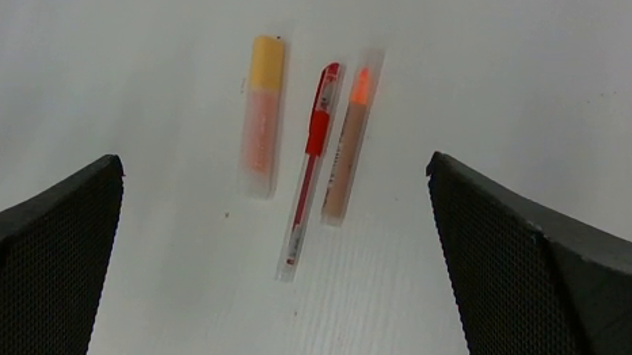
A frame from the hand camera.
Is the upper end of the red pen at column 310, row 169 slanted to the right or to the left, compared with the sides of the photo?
to the right
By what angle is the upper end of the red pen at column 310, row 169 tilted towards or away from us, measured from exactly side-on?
away from us by 6 degrees
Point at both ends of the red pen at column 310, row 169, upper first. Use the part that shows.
column 334, row 62 and column 284, row 281
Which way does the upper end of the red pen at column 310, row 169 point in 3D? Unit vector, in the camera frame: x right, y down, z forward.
[0.22, -0.97, 0.09]
